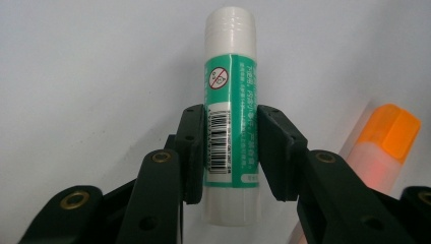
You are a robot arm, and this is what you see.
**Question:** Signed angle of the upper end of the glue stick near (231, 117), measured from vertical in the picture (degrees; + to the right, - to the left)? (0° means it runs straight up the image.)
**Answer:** -1

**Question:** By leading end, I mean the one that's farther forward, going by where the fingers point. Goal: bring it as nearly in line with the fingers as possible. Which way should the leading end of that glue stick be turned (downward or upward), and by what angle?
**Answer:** turn it 67° downward

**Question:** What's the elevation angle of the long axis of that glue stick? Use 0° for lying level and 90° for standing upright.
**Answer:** 12°

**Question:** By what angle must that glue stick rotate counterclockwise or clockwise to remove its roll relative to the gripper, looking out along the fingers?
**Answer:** 0°

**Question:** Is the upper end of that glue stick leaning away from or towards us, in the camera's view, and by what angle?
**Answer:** 8° away from us

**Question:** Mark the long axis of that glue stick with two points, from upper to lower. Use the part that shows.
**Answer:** (230, 7) and (232, 225)

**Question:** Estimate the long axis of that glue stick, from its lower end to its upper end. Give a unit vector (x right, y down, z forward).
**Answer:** [0.00, -1.00, 0.09]

